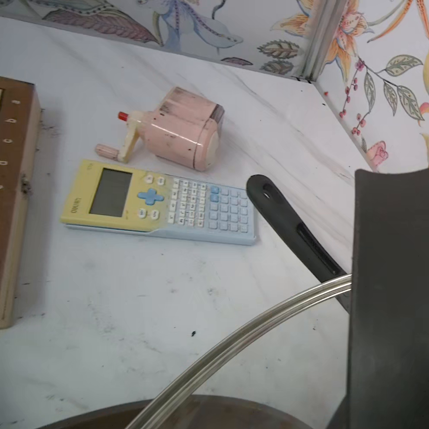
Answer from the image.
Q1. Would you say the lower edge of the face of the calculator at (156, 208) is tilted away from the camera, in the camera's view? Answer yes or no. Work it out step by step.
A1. Normal (right, down, forward): (0.09, -0.63, -0.77)
Result: No

